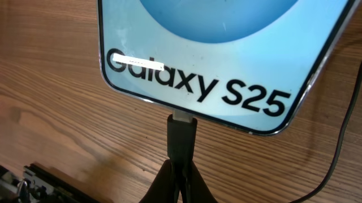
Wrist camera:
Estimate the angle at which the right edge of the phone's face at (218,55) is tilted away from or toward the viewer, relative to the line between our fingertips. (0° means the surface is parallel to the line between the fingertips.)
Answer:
18° toward the viewer.
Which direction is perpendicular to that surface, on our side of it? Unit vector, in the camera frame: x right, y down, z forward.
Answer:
[-0.31, 0.34, -0.89]
